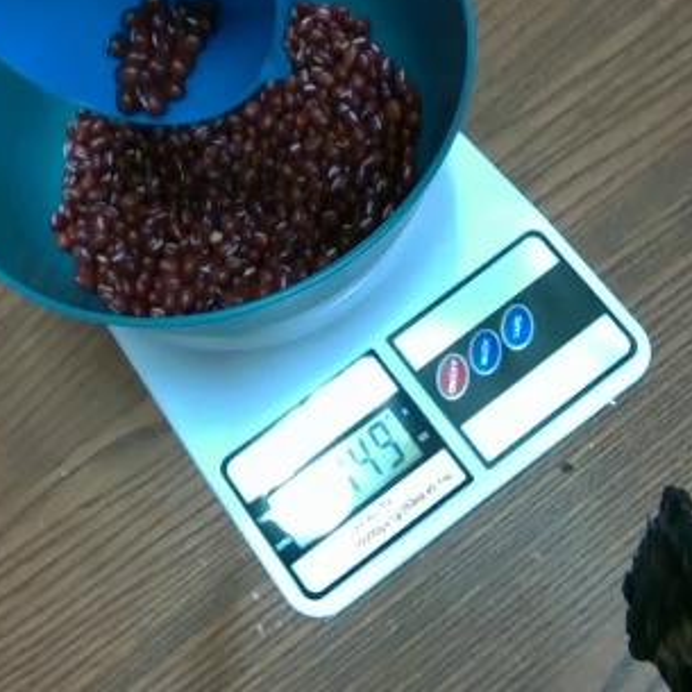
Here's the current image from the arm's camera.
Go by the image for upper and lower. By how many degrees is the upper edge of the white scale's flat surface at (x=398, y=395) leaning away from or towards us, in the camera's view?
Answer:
away from us by 7°
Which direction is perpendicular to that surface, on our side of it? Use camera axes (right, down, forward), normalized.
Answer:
[-0.05, -0.18, -0.98]
